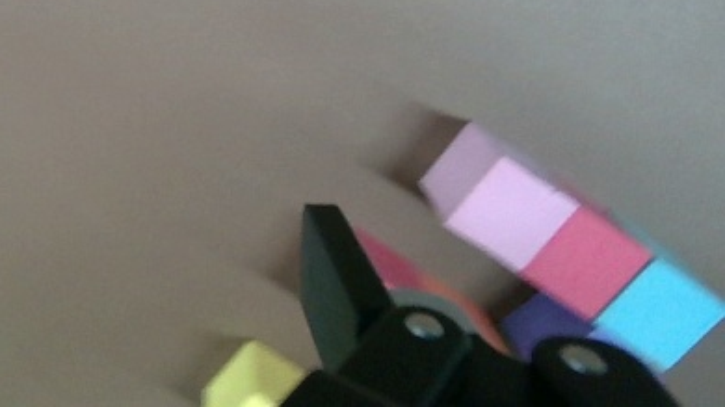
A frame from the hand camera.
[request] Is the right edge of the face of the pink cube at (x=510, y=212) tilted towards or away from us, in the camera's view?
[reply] away
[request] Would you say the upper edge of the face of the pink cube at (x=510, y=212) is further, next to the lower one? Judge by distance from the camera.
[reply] no
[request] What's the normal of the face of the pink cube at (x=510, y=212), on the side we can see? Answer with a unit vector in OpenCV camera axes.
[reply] [0.14, 0.45, -0.88]
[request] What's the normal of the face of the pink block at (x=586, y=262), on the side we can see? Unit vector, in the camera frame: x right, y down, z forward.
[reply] [0.16, 0.42, -0.89]
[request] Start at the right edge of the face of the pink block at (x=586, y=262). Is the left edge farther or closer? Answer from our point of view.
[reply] closer
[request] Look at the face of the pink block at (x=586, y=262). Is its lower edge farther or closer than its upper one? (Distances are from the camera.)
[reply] farther
